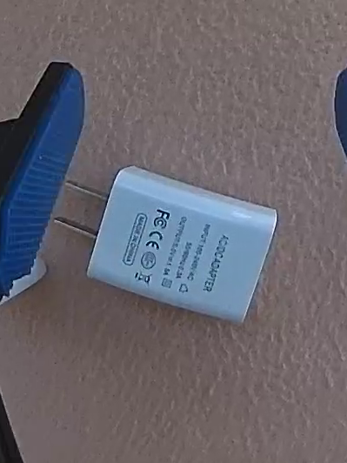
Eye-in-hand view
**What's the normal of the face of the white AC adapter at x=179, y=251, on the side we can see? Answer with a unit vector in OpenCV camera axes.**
x=-0.15, y=0.21, z=-0.97

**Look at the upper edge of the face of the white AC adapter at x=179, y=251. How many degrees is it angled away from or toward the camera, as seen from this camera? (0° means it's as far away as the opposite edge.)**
14 degrees toward.

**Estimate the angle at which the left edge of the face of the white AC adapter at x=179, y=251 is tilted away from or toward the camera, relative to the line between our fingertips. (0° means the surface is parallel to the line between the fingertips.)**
5 degrees away.

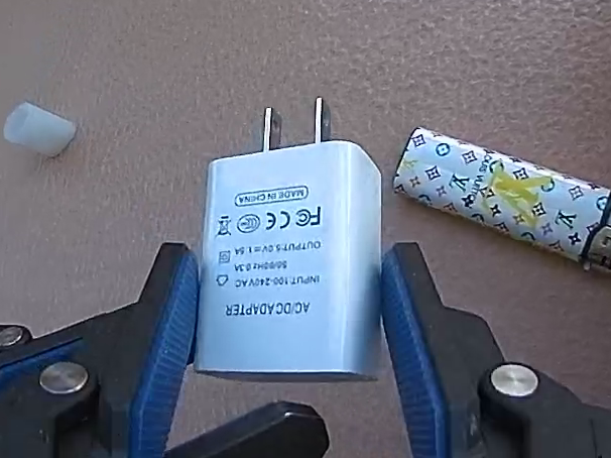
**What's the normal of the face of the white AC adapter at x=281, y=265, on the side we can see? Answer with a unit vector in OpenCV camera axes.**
x=-0.34, y=-0.27, z=-0.90

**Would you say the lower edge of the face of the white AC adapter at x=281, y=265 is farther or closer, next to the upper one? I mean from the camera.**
Closer.

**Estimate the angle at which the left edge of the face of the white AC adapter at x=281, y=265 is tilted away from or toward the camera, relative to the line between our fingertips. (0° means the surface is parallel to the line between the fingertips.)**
21 degrees away.

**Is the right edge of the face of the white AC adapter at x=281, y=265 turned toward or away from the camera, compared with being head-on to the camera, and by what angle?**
22 degrees toward.

